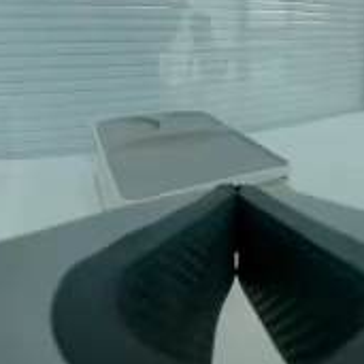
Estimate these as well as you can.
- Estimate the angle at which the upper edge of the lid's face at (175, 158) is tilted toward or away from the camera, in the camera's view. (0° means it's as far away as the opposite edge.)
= 65 deg away
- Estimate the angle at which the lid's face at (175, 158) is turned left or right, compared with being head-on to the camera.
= 1 deg left
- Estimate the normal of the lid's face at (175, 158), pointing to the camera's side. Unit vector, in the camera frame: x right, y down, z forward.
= [-0.01, -0.87, -0.49]
